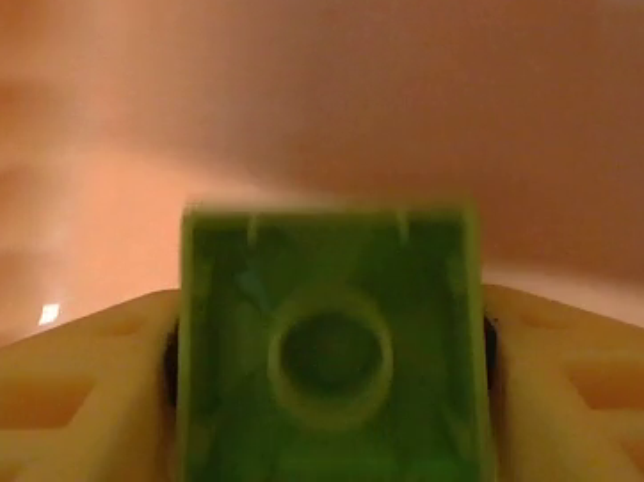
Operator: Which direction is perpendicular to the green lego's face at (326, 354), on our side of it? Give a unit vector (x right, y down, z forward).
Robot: (-0.03, 0.09, -1.00)
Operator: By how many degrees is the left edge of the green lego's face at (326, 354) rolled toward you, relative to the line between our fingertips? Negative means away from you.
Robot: -1
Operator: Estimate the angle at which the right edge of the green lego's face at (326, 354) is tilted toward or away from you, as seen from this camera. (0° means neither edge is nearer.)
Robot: 1 degree toward me
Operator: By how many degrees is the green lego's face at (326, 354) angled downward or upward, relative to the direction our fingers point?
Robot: 35 degrees upward
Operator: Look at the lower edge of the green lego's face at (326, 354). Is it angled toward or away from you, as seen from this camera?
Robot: Away from me
